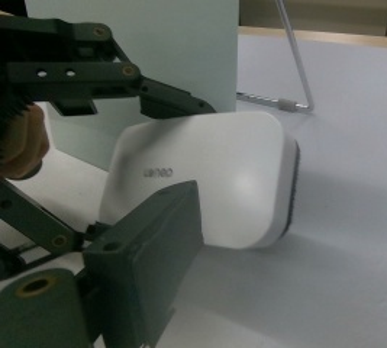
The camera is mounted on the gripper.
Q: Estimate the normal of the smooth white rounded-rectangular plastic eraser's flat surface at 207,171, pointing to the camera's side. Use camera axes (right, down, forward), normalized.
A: x=-0.66, y=-0.28, z=-0.70
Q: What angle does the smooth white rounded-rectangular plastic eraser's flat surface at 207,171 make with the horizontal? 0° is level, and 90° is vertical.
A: 36°
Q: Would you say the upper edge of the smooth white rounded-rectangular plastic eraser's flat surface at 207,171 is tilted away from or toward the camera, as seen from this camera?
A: away
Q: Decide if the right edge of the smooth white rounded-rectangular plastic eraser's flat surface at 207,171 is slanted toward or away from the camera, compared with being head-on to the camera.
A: toward
